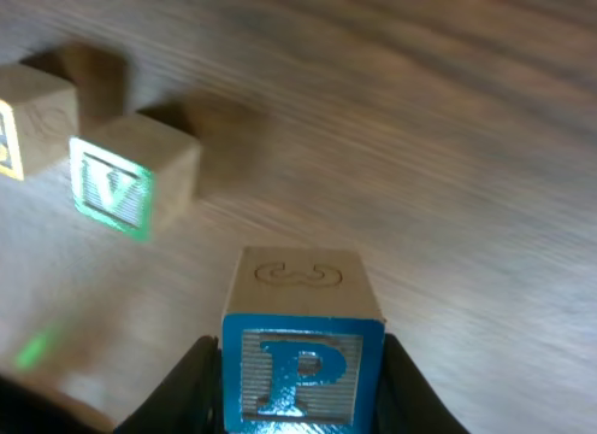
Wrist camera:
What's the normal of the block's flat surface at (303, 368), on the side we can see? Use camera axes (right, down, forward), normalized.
(0.02, 0.24, -0.97)

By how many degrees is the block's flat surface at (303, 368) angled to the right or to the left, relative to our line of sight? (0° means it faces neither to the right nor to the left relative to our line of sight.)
to the right by 2 degrees

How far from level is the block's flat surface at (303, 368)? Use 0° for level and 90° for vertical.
23 degrees

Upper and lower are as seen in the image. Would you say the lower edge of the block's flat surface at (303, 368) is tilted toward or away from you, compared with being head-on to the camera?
away from me

